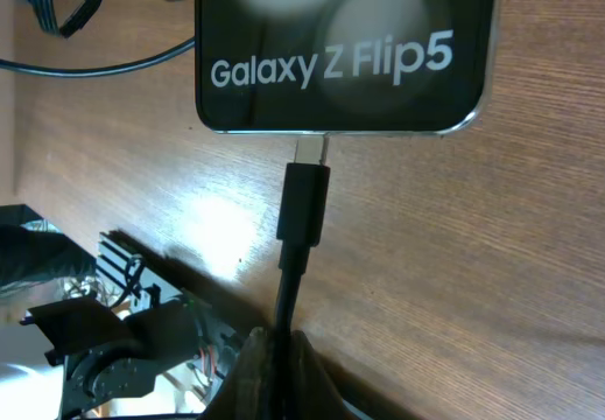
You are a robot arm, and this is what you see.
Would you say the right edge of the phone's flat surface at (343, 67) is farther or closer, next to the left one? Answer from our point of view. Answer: closer
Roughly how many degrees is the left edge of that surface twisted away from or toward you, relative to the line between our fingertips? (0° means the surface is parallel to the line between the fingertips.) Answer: 31° away
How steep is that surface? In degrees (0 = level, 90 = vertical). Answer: 6°
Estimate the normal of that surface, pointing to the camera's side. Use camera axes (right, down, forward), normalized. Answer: (-0.48, 0.13, -0.87)
